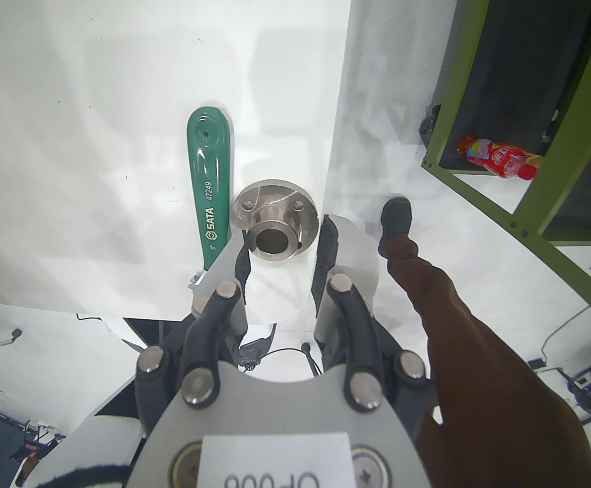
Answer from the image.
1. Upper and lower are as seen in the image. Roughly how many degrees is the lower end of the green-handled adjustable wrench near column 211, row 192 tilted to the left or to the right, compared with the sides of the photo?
To the right by 3 degrees.
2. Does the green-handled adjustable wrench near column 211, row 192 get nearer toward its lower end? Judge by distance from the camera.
No.
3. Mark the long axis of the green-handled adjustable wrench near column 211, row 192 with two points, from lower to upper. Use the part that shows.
column 215, row 269 and column 207, row 106
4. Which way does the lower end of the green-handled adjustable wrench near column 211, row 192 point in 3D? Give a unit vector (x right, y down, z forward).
(-0.17, 0.78, 0.60)
